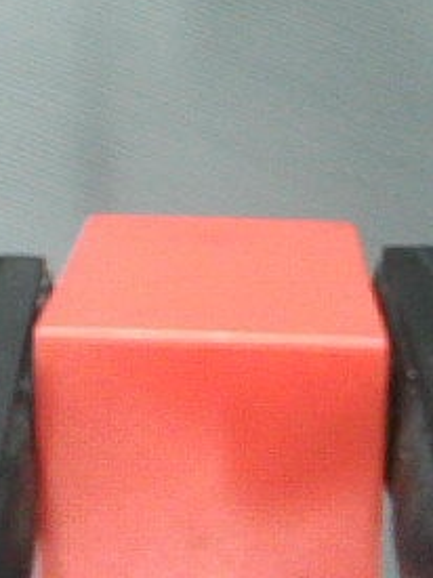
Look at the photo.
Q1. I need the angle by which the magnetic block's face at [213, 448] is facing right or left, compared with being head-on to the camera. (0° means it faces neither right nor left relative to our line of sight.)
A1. 1 deg left

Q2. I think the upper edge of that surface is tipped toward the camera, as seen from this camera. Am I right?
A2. yes

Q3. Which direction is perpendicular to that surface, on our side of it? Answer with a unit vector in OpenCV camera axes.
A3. x=-0.02, y=0.44, z=-0.90

